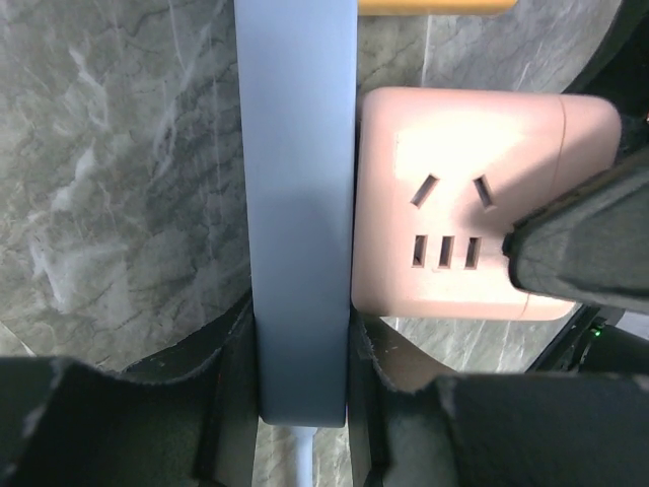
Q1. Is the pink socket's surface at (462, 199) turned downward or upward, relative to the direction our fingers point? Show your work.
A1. Normal (right, down, forward): x=-0.05, y=0.30, z=-0.95
Fingers: x=0.01, y=-0.77, z=0.64
Result: upward

